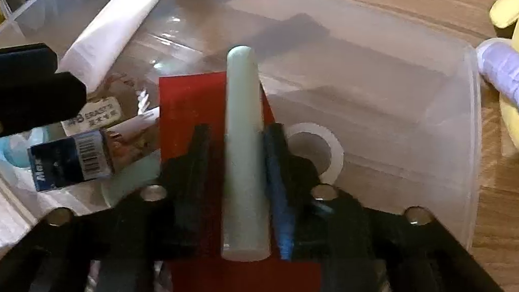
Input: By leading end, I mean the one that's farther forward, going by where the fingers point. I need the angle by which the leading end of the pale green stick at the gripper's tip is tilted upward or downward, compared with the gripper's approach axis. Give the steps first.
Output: Ends: upper (242, 46); lower (245, 262)
Axis, lower to upper (right, down, forward): x=-0.04, y=-0.89, z=0.45
Fingers: x=-0.08, y=-0.52, z=0.85
Result: upward by 32 degrees
